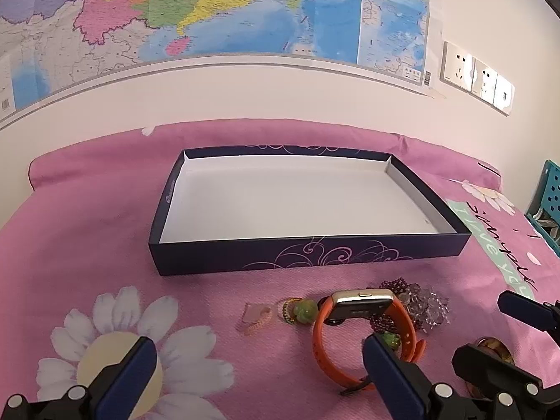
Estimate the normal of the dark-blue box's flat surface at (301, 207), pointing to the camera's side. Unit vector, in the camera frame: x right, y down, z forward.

[0.09, -0.82, -0.57]

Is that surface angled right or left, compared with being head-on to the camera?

right

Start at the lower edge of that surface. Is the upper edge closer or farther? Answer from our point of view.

farther

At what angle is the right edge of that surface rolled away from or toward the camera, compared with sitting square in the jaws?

away by 1°

